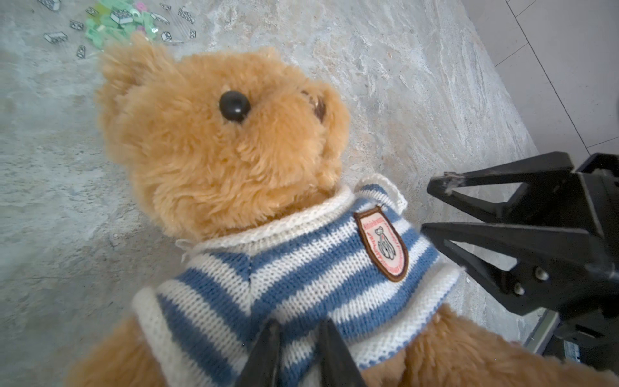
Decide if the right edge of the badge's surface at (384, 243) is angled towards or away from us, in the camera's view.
away
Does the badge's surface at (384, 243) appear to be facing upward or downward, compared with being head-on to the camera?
up
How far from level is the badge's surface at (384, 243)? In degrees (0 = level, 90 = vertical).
16 degrees
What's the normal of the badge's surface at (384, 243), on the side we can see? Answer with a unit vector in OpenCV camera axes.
(0.54, -0.50, -0.67)
